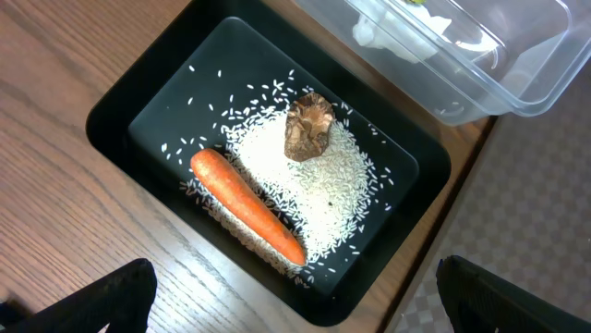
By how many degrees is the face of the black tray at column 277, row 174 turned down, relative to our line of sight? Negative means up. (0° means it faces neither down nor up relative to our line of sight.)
-4

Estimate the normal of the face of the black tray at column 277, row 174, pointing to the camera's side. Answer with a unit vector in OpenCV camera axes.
(0.04, -0.09, -1.00)

